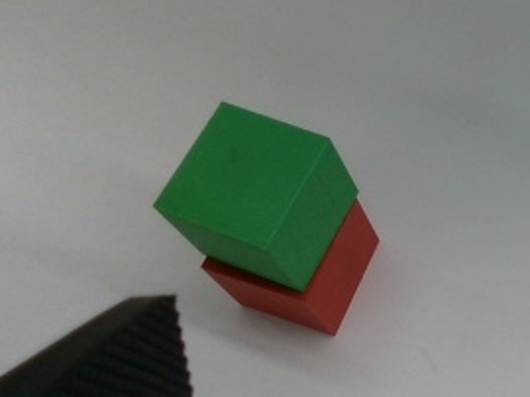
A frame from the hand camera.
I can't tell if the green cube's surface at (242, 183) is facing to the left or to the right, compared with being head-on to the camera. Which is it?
left
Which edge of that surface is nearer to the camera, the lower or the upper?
lower
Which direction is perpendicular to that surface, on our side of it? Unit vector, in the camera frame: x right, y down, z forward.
[-0.28, -0.38, -0.88]
